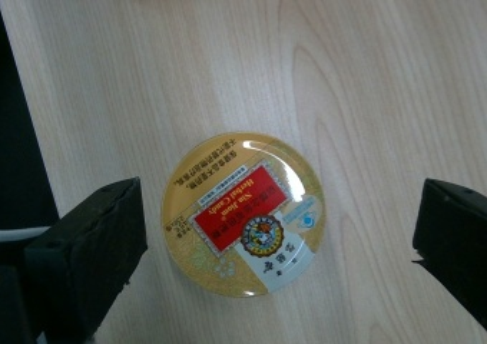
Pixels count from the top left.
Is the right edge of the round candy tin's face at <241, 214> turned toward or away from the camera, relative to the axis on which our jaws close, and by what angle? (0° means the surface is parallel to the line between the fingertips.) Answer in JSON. {"direction": "away", "degrees": 5}
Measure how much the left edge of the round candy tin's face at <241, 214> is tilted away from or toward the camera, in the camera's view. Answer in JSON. {"direction": "toward", "degrees": 4}
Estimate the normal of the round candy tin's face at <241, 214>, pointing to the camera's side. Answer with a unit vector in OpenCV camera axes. x=0.07, y=-0.05, z=-1.00
